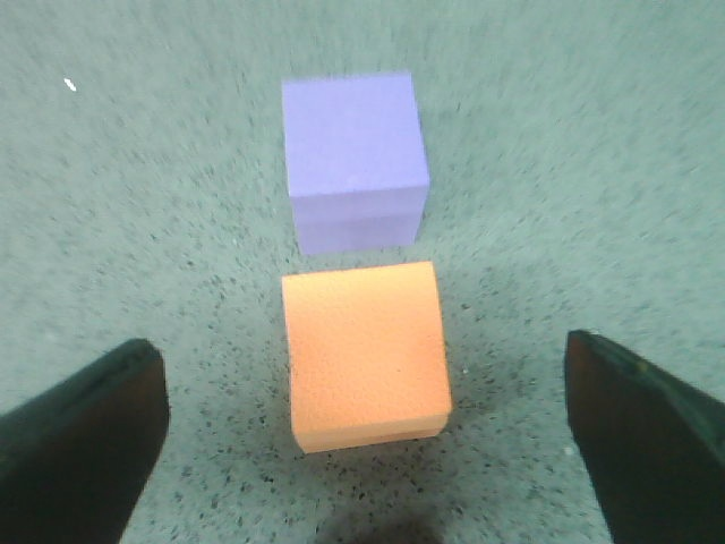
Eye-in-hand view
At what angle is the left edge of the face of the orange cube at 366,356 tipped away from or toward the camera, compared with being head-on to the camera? Toward the camera by 1 deg
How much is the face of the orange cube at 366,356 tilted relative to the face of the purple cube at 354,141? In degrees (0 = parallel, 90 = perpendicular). 1 deg
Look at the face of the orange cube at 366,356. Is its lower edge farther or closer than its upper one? Closer
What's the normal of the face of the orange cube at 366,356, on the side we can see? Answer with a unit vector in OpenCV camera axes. x=0.00, y=-0.37, z=-0.93
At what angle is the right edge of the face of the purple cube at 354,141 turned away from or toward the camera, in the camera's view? 0 deg
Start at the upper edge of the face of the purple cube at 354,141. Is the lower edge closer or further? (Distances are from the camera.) Closer
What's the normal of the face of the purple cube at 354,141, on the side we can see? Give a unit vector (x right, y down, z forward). x=0.01, y=-0.36, z=-0.93
